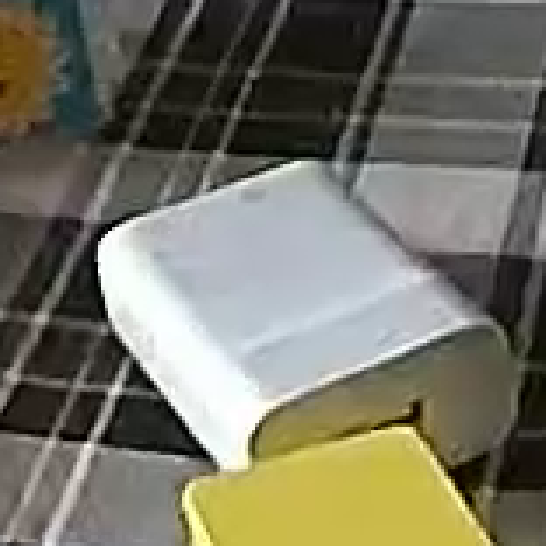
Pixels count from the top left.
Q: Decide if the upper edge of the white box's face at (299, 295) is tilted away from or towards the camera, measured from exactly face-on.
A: Away.
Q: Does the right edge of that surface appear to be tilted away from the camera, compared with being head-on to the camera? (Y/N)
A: N
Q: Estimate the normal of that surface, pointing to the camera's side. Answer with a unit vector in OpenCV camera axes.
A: (-0.15, -0.79, -0.60)
